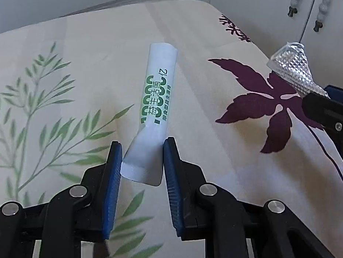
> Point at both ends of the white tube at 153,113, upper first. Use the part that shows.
163,42 and 142,183
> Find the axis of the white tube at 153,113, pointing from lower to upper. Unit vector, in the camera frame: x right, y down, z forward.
x=0.10, y=-0.92, z=0.38
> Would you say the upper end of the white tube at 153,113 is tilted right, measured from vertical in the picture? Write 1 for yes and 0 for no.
1
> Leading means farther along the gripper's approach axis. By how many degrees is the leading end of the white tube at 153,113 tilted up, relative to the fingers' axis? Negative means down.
44
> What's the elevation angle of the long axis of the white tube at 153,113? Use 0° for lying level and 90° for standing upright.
12 degrees
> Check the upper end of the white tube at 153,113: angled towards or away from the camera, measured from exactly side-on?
away
